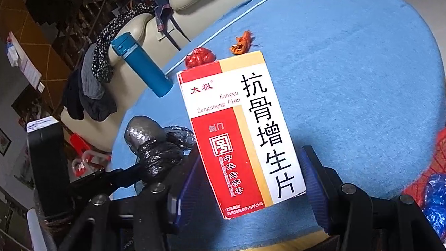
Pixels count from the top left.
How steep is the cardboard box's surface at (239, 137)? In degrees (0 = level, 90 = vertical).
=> 53 degrees
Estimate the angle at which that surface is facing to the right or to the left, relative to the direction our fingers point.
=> right by 11 degrees
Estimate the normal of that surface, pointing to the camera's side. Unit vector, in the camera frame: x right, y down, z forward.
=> [0.05, -0.06, -1.00]
